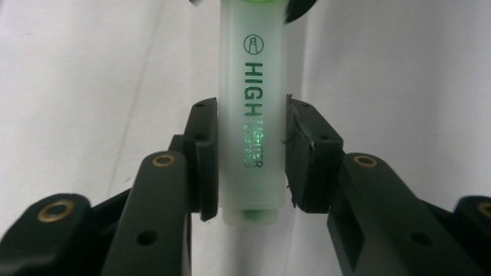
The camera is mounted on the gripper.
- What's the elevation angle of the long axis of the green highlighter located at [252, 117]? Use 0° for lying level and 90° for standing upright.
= 16 degrees
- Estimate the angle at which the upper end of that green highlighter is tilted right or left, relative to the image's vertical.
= 2 degrees right
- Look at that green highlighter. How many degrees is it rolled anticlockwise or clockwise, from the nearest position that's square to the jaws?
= 2 degrees clockwise
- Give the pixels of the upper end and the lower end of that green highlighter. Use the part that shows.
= [257, 0] and [248, 225]
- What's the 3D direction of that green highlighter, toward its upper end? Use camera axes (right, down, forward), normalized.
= [0.04, -1.00, -0.05]
